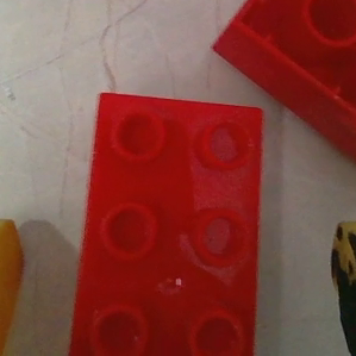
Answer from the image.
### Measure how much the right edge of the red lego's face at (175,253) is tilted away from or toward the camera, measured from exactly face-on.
away by 8°

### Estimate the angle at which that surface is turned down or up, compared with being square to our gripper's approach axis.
up by 38°

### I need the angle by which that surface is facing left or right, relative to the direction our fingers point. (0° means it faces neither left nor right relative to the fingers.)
right by 10°

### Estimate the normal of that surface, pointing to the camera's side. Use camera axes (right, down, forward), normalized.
x=0.14, y=0.02, z=-0.99

